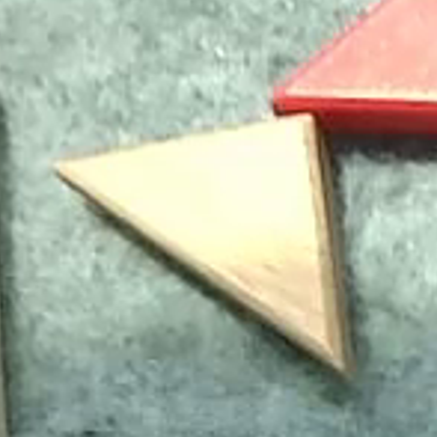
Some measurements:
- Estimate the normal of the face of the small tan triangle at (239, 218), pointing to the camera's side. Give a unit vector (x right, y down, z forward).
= x=-0.34, y=-0.37, z=-0.86
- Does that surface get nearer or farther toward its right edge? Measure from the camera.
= nearer
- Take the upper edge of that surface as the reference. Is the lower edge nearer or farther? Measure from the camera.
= nearer
